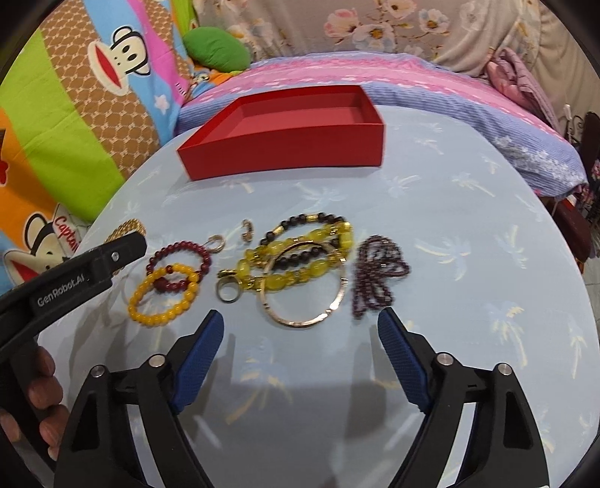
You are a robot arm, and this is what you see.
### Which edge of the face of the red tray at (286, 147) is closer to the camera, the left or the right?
the right edge

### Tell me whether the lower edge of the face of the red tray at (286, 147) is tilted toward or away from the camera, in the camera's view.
away from the camera

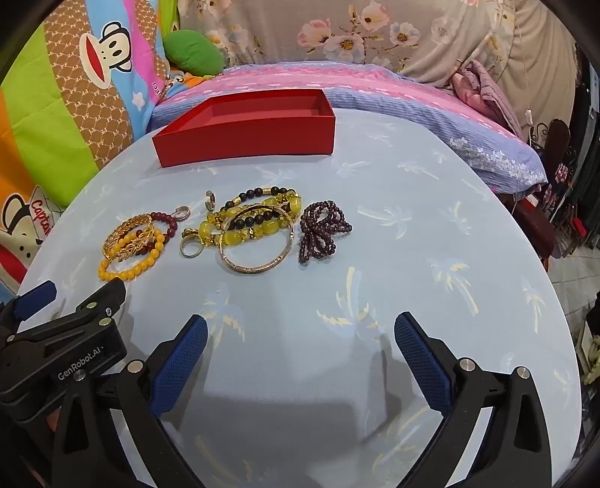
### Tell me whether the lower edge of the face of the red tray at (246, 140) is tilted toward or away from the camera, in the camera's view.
away from the camera

